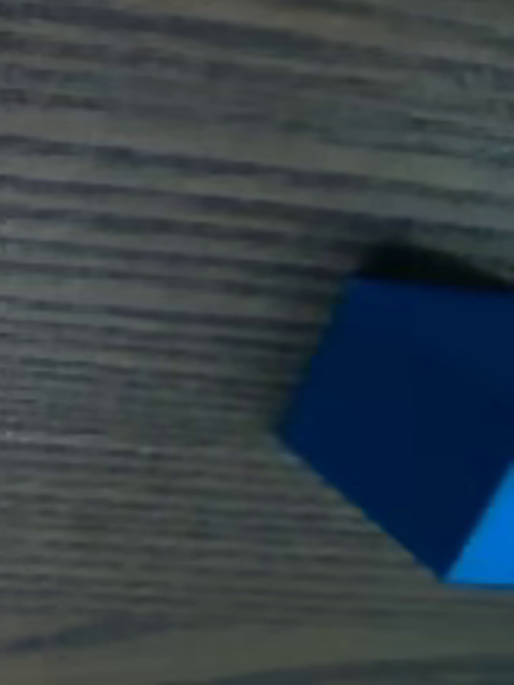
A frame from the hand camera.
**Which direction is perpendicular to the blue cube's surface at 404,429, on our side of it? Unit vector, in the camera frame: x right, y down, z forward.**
(-0.75, -0.04, -0.66)

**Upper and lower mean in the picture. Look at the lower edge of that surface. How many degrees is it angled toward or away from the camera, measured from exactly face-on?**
1 deg toward.

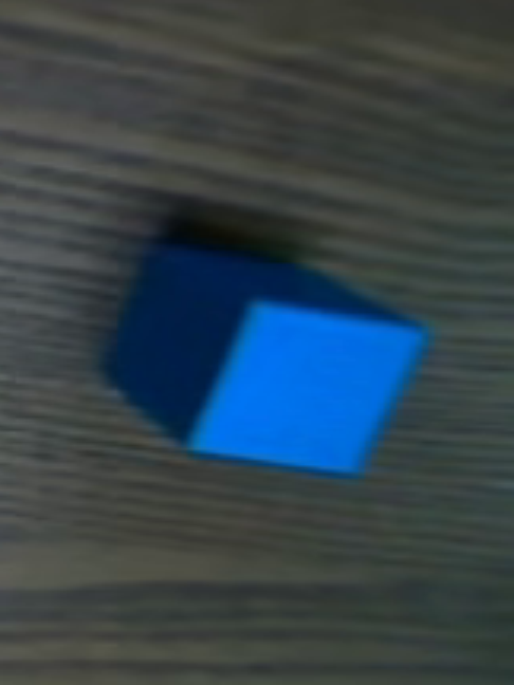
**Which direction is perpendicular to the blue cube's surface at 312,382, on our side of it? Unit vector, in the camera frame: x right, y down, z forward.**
(0.54, 0.40, -0.74)

